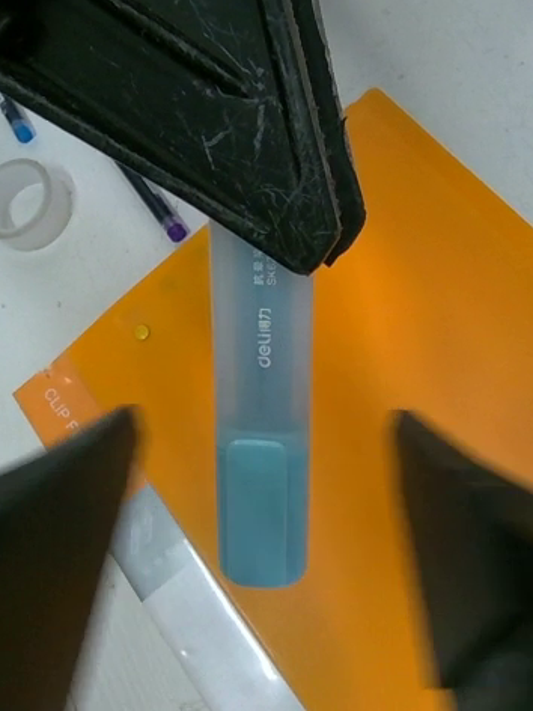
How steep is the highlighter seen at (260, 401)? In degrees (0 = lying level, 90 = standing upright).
21 degrees
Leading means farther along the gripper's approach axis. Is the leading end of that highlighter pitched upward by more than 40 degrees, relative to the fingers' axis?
yes
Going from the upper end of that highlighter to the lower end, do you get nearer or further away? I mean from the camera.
further away
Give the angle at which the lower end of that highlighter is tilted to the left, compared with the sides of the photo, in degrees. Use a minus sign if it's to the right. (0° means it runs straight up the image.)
-2
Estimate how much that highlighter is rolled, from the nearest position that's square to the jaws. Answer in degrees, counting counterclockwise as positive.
3
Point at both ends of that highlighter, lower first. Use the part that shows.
(267, 588) and (254, 222)
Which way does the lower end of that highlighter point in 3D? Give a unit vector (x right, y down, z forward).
[0.03, 0.99, 0.16]
